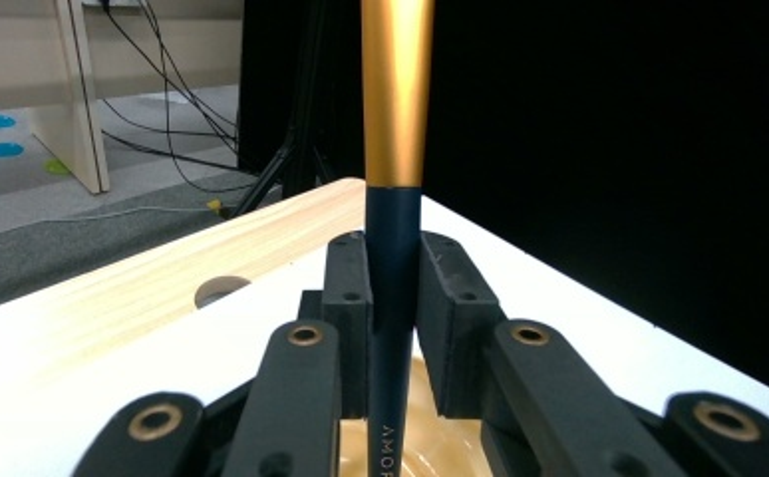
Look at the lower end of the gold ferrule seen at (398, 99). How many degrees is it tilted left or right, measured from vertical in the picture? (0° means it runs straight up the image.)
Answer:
3° left
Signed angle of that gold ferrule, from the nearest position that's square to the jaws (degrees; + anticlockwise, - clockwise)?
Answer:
-1
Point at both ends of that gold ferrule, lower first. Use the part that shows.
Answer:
(393, 186) and (403, 0)
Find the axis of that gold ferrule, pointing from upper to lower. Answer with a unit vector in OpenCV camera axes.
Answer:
(-0.04, 0.96, 0.28)
